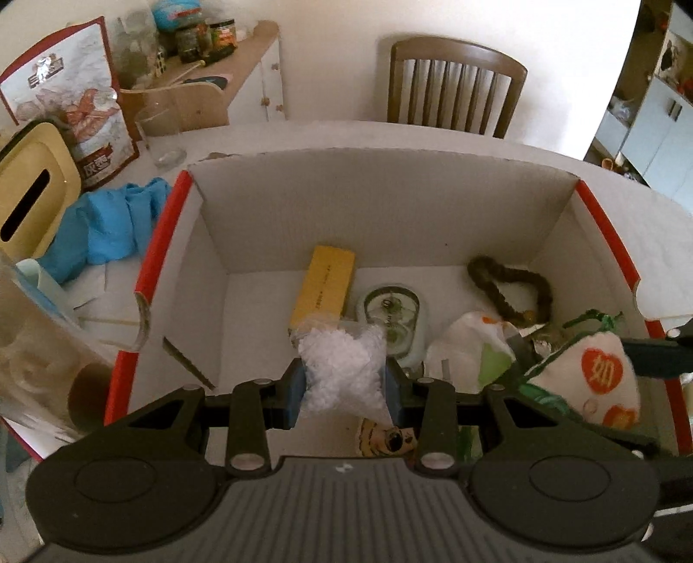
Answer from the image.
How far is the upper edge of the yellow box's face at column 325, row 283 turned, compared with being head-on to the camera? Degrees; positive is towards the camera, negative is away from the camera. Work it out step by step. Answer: Normal (right, down, forward): [0.03, -0.55, -0.83]
Result: -33
